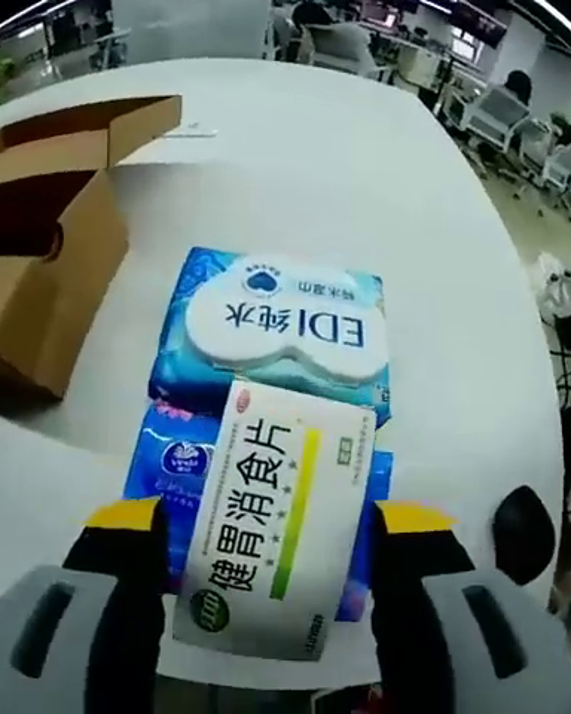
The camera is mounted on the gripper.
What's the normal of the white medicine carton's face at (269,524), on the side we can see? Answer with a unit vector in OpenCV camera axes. x=0.12, y=-0.40, z=-0.91
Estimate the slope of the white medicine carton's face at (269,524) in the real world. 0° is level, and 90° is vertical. 1°.
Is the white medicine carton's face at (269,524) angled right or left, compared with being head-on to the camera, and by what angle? Right by 5°.
